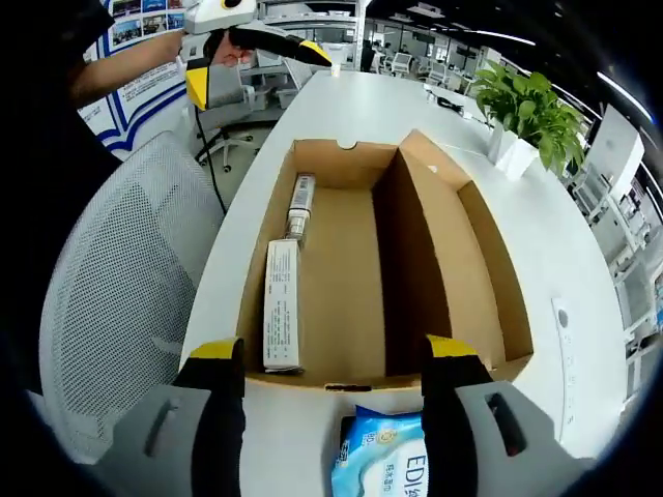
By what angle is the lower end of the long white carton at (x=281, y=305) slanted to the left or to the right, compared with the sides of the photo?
To the left by 1°.
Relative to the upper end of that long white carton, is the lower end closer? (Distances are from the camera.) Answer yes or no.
Yes.
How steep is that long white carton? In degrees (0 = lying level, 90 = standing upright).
0°.
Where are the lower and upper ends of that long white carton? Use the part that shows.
(x=282, y=371) and (x=284, y=238)
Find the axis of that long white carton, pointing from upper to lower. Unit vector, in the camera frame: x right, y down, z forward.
(0.08, 0.82, -0.56)
